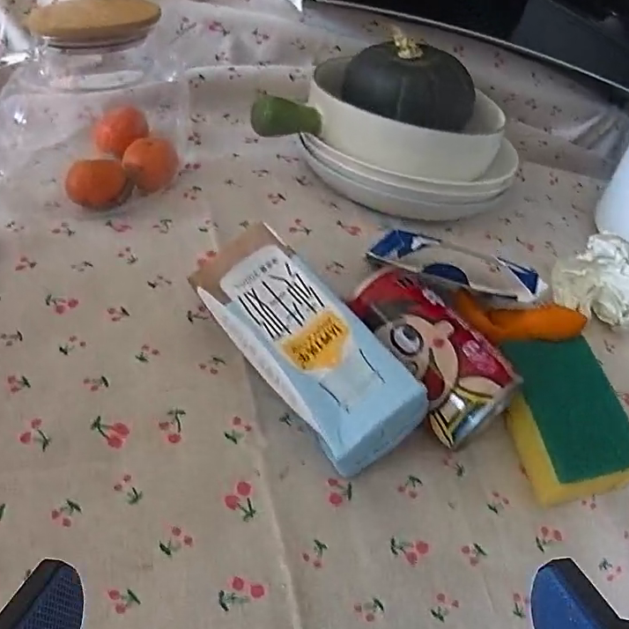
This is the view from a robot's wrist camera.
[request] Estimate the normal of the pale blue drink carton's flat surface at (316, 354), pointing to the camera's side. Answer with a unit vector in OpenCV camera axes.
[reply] x=-0.21, y=-0.46, z=-0.86
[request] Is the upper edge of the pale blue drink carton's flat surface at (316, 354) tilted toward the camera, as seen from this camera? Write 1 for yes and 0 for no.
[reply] 0
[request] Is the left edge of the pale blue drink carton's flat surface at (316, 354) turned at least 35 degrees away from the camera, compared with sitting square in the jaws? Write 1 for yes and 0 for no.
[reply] 0
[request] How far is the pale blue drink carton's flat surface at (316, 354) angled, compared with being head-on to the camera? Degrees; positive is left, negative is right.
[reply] 13
